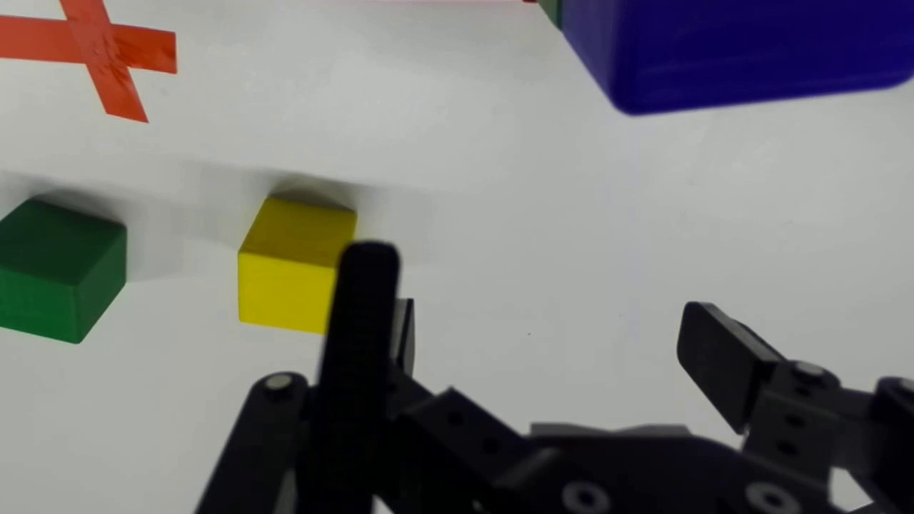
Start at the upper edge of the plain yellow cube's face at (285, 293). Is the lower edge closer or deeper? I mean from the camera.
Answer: Deeper
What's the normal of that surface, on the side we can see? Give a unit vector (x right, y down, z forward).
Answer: x=0.03, y=0.63, z=-0.77
